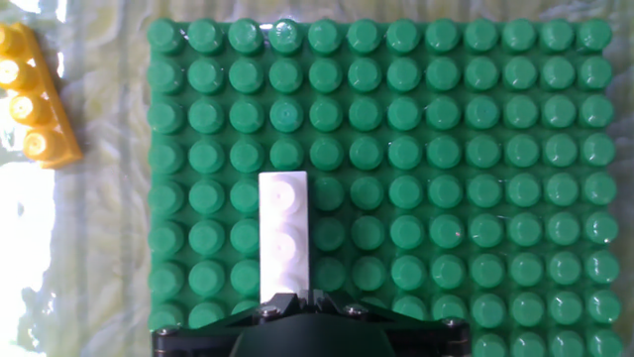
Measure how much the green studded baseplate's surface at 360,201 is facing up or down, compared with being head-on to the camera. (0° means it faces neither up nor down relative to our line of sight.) 0 degrees
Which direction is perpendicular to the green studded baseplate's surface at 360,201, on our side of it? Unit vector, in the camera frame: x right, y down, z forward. (0.02, -0.05, -1.00)
